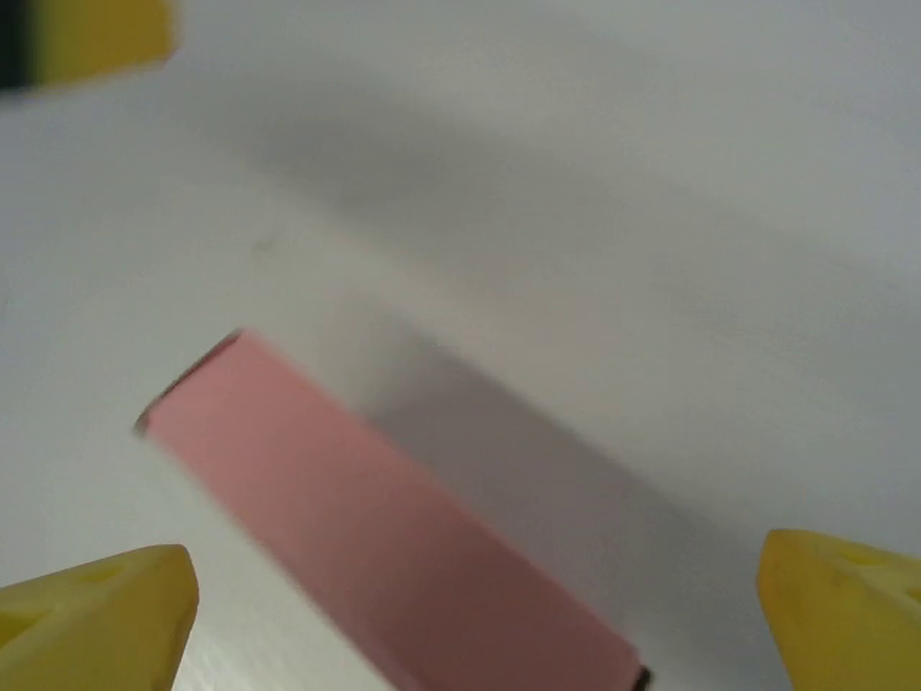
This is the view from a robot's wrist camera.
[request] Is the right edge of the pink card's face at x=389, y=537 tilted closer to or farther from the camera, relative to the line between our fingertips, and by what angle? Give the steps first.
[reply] Normal (right, down, forward): (-0.09, -0.44, -0.89)
Line between the fingertips: (1.00, -0.01, -0.01)
Result: 4° closer
